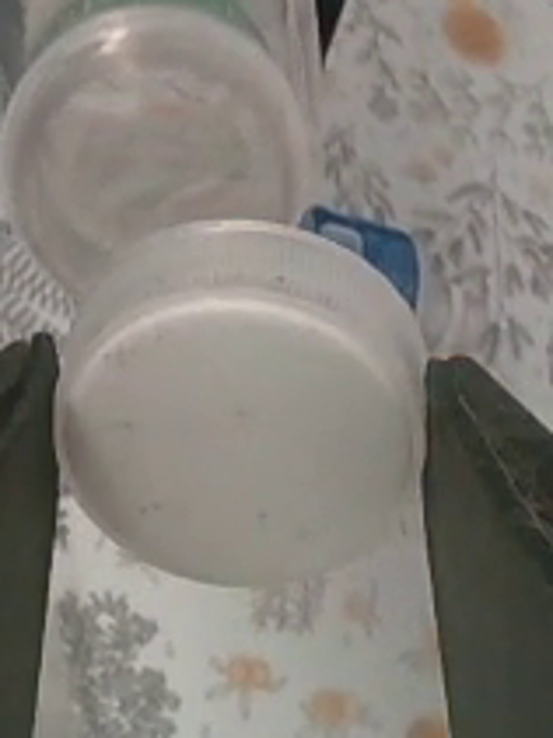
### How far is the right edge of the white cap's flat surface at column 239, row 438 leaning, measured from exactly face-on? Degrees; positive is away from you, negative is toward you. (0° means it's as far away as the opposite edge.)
-2

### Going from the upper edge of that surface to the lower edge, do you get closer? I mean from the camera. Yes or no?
No.

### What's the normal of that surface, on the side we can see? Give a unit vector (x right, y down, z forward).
[-0.01, 0.51, -0.86]

